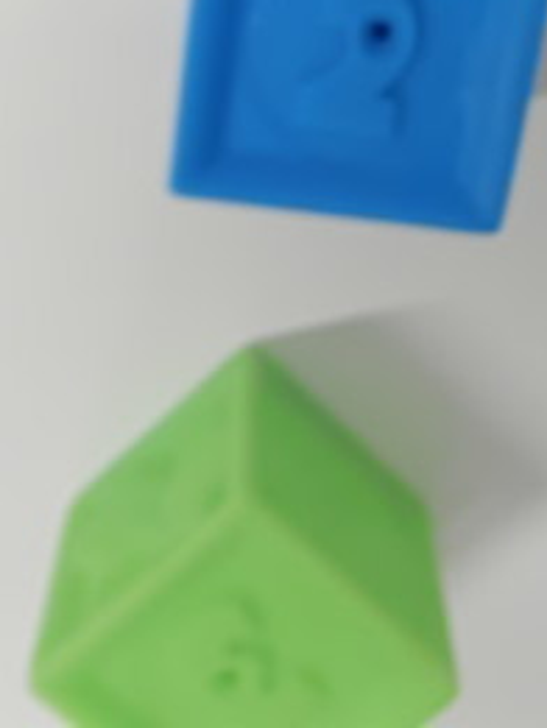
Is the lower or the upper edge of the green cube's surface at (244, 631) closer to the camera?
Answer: The upper edge
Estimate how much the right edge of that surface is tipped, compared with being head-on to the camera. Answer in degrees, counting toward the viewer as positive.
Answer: 1
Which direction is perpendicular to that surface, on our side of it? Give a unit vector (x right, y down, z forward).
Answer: x=0.01, y=0.47, z=-0.88
